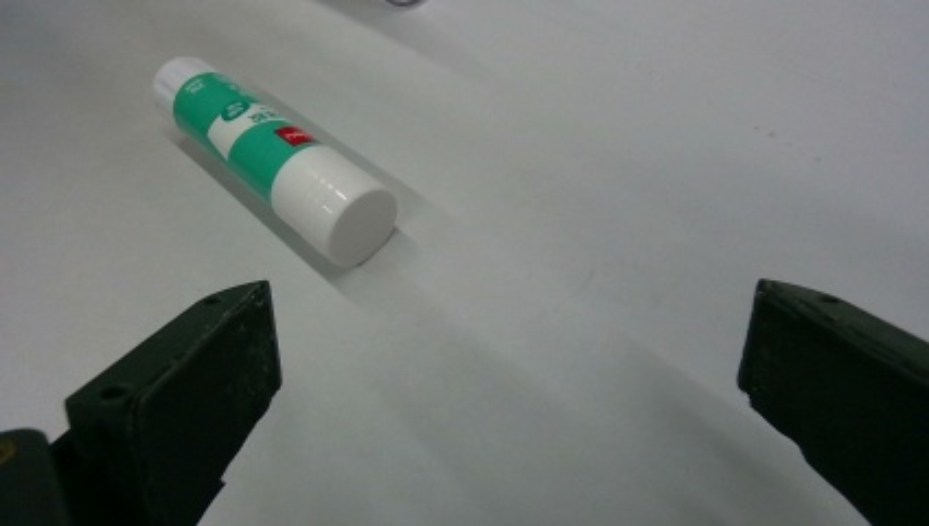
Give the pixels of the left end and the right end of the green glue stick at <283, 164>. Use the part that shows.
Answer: <163, 66> and <382, 245>
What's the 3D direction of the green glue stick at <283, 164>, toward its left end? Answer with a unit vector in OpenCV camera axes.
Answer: [-0.74, -0.57, 0.35]
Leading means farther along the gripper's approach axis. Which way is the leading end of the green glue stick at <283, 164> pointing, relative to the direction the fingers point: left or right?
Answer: Left.
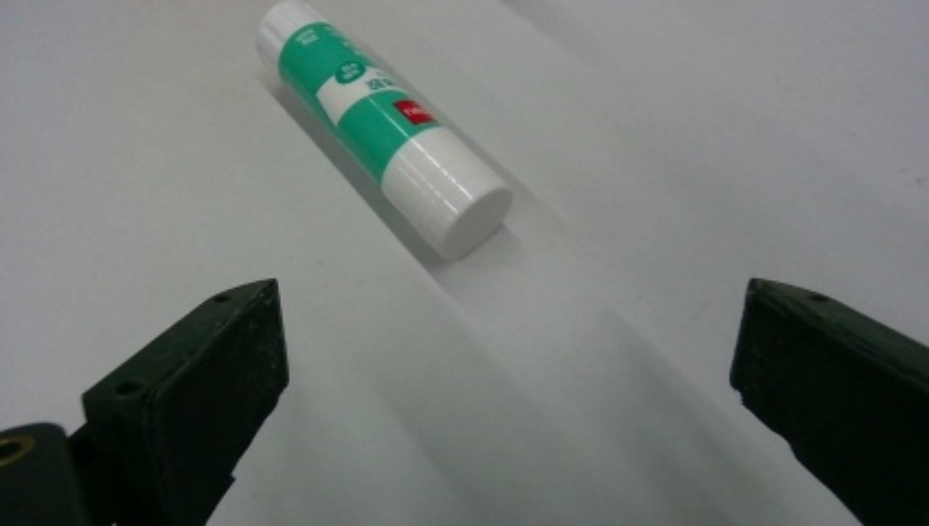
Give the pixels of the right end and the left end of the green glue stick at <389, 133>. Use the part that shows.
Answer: <491, 234> and <269, 13>
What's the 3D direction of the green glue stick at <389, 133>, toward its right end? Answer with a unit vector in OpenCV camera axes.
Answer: [0.65, 0.69, -0.33]
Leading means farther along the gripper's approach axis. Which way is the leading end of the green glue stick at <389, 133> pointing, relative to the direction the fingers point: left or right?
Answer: Left.
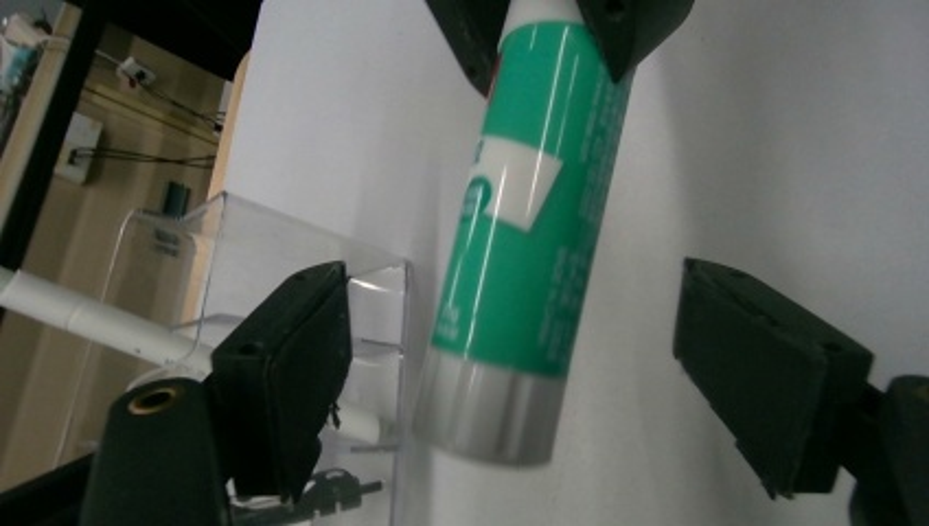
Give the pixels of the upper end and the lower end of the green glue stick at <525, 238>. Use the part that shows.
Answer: <572, 1> and <481, 460>
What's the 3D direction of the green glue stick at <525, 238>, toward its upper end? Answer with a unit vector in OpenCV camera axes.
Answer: [0.21, -0.97, 0.09]
